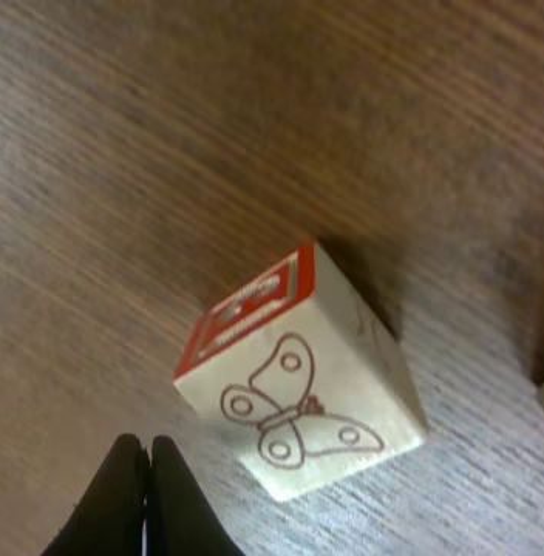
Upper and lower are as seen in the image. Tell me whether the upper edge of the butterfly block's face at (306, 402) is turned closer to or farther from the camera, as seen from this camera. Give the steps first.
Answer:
Normal (right, down, forward): (-0.06, 0.31, -0.95)
Result: closer
